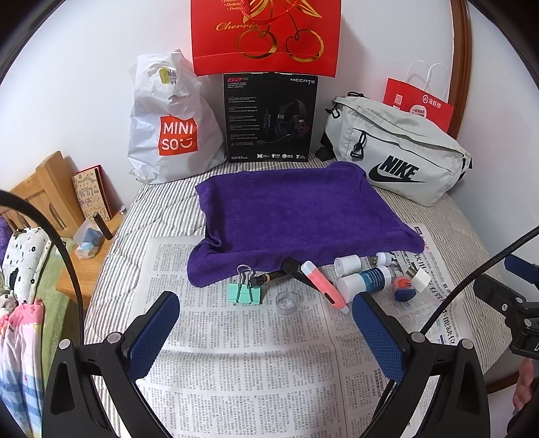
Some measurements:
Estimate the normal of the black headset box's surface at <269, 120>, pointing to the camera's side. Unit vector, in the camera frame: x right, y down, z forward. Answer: (0.08, 0.69, -0.72)
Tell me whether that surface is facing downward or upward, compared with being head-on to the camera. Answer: Down
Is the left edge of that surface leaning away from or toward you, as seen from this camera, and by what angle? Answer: 5 deg toward
